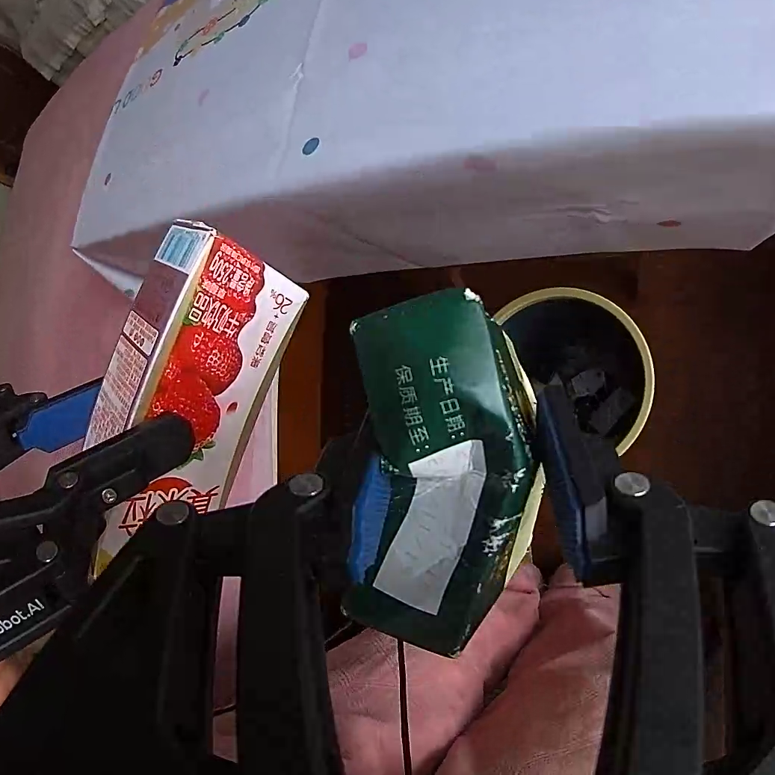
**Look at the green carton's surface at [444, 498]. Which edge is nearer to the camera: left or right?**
Right.

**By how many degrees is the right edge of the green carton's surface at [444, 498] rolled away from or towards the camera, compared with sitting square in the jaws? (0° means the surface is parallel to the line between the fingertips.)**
7 deg towards.

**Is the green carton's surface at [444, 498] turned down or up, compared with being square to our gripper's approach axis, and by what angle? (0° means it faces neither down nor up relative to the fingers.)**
35 deg up.

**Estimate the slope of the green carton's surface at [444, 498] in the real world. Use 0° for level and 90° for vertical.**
15 deg.

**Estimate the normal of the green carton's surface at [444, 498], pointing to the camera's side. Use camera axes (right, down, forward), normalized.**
[-0.29, -0.10, -0.95]

